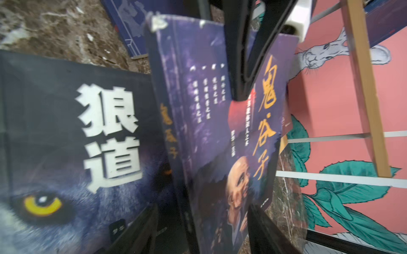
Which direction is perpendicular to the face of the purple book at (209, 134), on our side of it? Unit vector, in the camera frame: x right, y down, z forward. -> [0.69, 0.19, -0.70]
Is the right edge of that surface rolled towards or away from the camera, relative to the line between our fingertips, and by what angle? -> 42° away from the camera
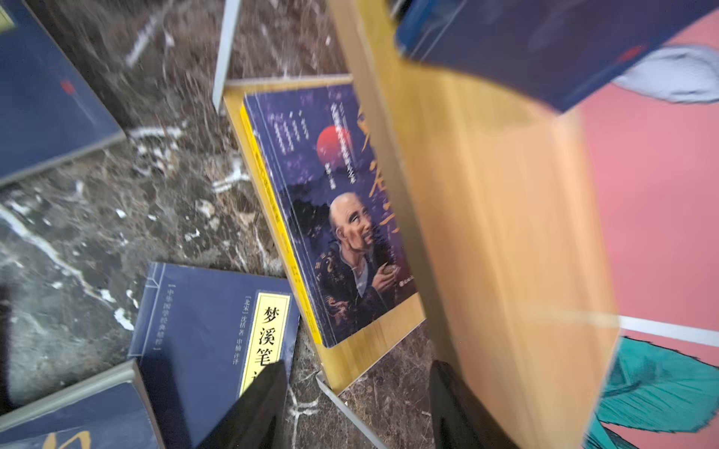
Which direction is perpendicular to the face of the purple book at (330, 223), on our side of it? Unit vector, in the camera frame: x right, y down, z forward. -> [0.47, -0.07, -0.88]
